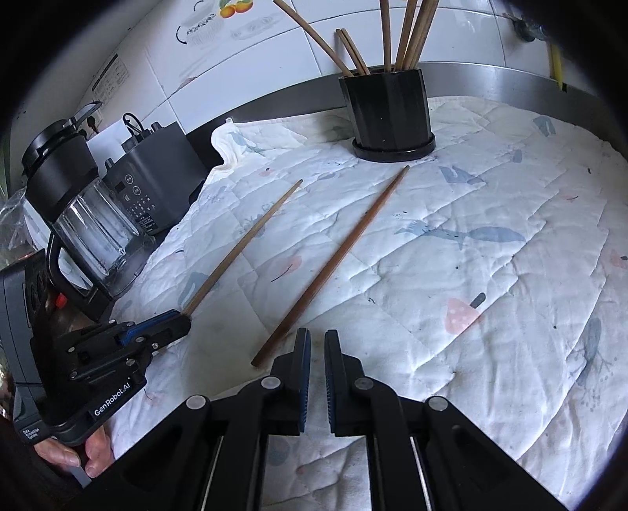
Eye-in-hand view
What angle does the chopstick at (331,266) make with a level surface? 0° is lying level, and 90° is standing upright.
0°
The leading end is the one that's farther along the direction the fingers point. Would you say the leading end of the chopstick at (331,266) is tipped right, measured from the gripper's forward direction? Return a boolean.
true
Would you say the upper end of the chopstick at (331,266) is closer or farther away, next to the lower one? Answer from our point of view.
farther away
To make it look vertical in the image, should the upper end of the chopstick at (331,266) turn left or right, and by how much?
turn it left by 37°
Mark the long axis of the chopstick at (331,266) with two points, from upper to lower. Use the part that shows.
(407,165) and (253,366)
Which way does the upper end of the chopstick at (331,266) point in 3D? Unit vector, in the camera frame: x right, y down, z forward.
[0.57, -0.69, 0.45]
